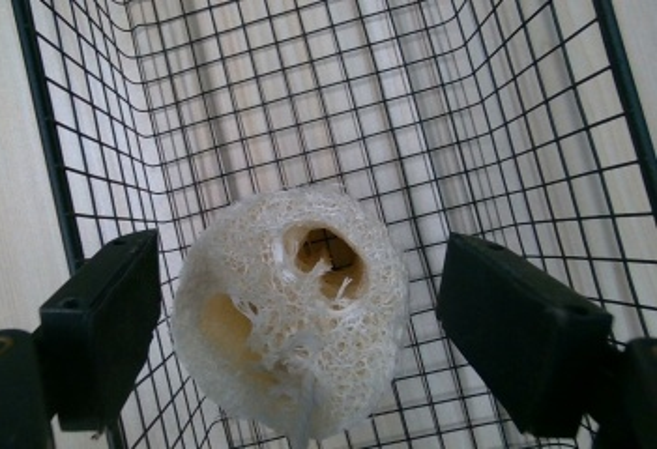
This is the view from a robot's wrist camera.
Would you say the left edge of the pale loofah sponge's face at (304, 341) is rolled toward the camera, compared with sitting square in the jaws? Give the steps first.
Normal (right, down, forward): x=-0.05, y=-0.19, z=-0.98
Line between the fingertips: x=0.98, y=0.01, z=0.17
Result: No.
